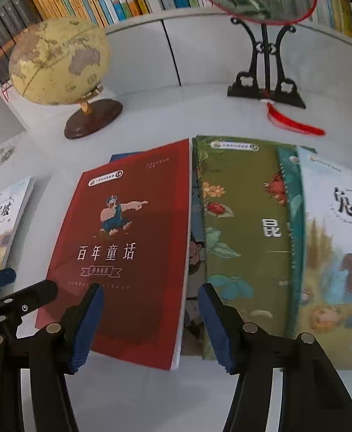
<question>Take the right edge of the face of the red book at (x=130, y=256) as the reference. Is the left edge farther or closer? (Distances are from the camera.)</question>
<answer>farther</answer>
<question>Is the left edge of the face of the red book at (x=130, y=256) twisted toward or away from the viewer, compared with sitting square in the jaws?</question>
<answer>away</answer>
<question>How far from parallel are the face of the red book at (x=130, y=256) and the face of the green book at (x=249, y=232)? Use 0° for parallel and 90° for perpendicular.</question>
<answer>17°</answer>
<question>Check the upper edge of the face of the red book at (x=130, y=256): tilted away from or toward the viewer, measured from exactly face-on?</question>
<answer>away</answer>
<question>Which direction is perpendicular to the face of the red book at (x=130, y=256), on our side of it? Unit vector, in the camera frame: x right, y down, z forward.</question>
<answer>x=-0.34, y=-0.52, z=-0.79</answer>
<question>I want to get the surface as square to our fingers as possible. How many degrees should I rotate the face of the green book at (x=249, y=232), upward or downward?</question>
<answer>turn it 41° down</answer>
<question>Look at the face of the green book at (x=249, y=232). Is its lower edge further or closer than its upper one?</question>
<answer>closer</answer>
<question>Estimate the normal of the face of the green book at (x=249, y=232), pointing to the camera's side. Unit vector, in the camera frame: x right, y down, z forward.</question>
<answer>x=-0.05, y=-0.53, z=-0.85</answer>
